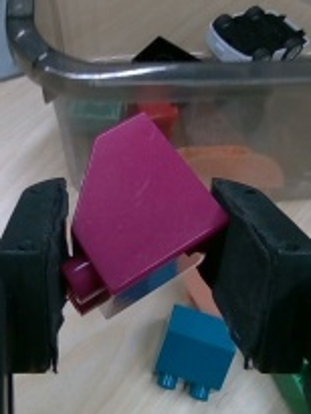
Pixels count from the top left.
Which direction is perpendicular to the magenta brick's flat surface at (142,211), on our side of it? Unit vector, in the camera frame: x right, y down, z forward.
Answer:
(-0.01, -0.54, -0.84)
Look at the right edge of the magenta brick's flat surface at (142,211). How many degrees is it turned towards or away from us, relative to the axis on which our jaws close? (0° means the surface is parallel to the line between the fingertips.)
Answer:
7 deg towards us
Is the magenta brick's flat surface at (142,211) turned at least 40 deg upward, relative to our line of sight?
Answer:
no
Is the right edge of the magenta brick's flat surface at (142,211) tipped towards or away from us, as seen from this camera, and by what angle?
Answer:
2 deg towards us
